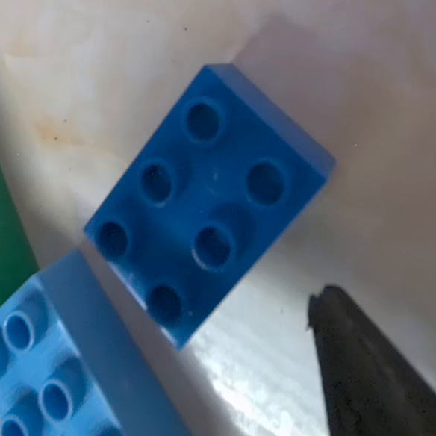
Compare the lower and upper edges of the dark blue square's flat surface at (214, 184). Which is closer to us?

the upper edge

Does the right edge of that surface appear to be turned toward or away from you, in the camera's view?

toward me

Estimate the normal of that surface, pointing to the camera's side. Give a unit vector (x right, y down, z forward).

x=-0.28, y=0.25, z=-0.93

